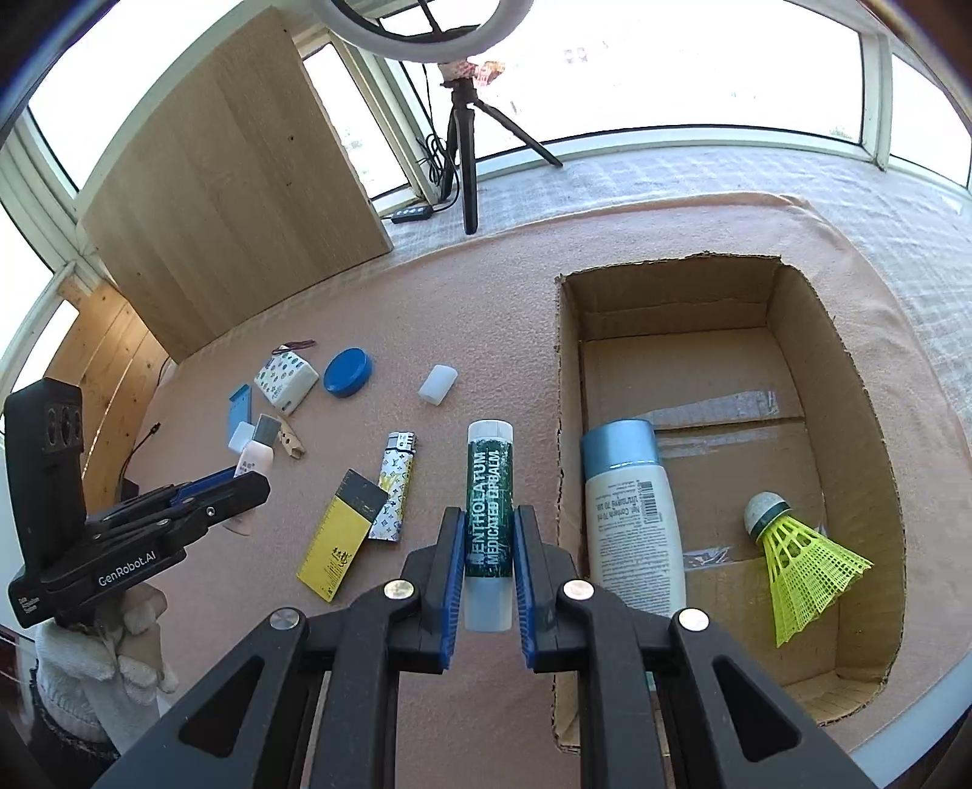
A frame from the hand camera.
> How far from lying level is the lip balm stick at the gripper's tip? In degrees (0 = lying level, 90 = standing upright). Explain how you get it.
Ends: upper column 491, row 419; lower column 486, row 633
Axis, lower to upper (right, down, forward): x=0.03, y=-0.90, z=0.43
Up: x=-0.32, y=-0.54, z=-0.78
Result: 9 degrees
